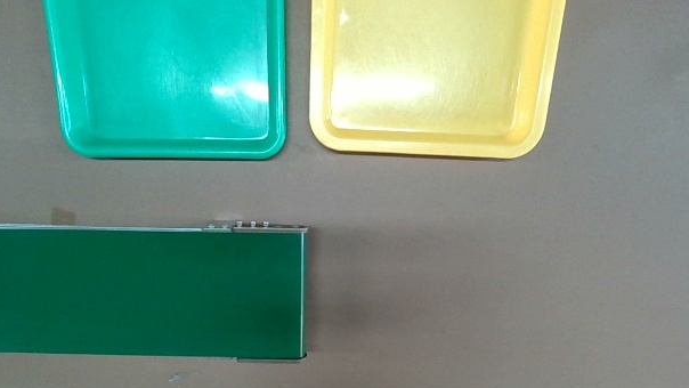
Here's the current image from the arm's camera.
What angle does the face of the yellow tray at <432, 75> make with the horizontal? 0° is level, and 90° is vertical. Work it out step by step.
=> Normal (right, down, forward): [0.04, 0.10, -0.99]
Up: [0.04, 0.09, -0.99]
Result: 0°.
